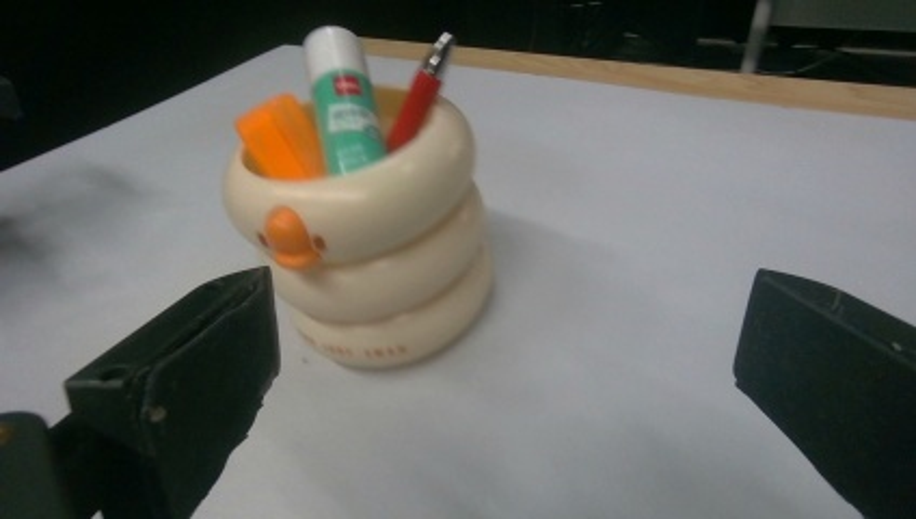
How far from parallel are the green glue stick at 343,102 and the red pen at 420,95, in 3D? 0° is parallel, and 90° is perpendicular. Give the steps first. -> Ends: lower 355,172; upper 329,26
Axis, upper to lower (right, down, forward): x=0.23, y=0.90, z=-0.38
Other ends: upper 450,34; lower 393,152
Other axis, lower to upper: x=0.48, y=-0.79, z=-0.37
Result: 63°
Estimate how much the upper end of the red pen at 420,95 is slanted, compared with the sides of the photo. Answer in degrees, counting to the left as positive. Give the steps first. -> Ends: upper 450,34; lower 393,152
Result: -26
